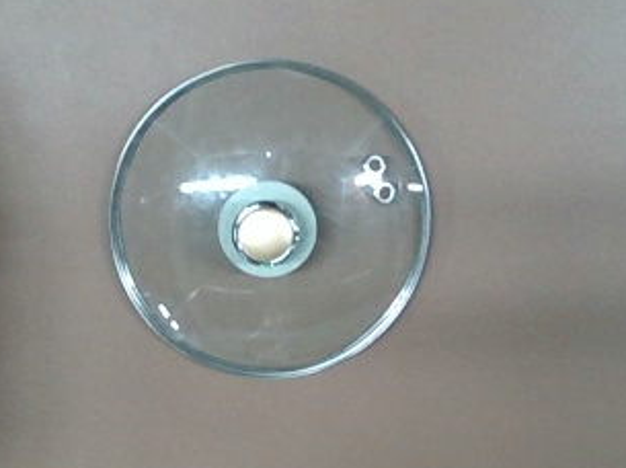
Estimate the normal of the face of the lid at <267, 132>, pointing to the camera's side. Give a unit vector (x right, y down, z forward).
[0.01, 0.15, -0.99]

